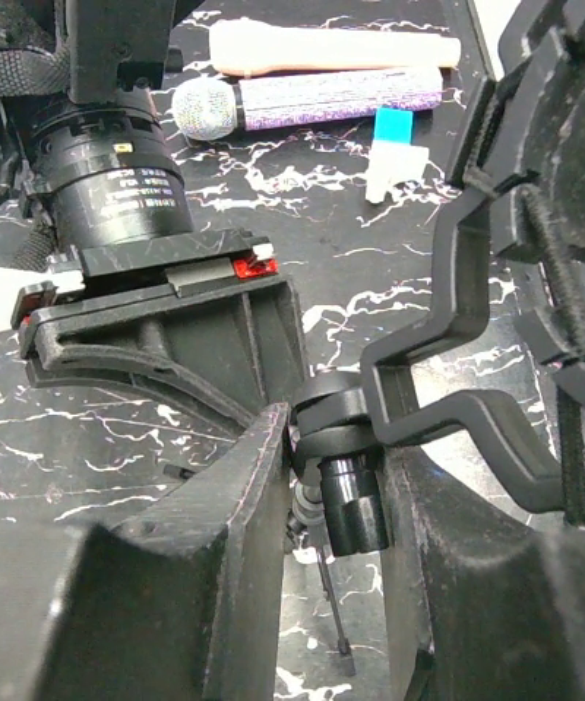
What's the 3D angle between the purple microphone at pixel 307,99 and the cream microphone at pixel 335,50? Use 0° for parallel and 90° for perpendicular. 9°
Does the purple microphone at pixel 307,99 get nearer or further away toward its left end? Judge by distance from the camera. Nearer
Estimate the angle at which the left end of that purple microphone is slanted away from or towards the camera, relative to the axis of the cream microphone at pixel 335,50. Towards by 6°
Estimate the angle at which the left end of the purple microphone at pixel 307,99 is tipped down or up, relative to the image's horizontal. Down by 6°
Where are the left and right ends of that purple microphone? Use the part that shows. 173,114 and 441,84
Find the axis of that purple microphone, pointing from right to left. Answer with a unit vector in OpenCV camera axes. x=-0.97, y=0.21, z=-0.14
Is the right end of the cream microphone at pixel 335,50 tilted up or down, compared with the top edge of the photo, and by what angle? Down by 1°
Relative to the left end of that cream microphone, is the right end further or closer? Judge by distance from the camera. Further
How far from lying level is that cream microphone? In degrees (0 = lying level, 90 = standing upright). 3°
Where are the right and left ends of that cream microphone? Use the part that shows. 460,54 and 210,47
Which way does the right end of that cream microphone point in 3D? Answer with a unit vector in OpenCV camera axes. x=0.99, y=-0.06, z=0.08
